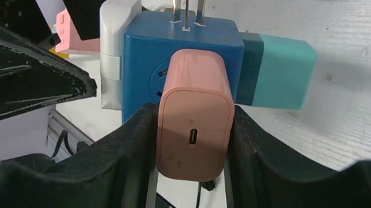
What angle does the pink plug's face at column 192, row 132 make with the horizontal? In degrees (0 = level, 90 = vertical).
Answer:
51°.
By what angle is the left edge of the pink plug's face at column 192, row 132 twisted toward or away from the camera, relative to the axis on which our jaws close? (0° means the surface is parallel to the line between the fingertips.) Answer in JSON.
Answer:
{"direction": "none", "degrees": 0}
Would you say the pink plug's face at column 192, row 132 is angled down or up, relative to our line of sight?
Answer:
Down.
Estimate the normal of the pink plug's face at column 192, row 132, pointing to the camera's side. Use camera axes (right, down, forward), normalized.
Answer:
[-0.03, 0.39, -0.92]
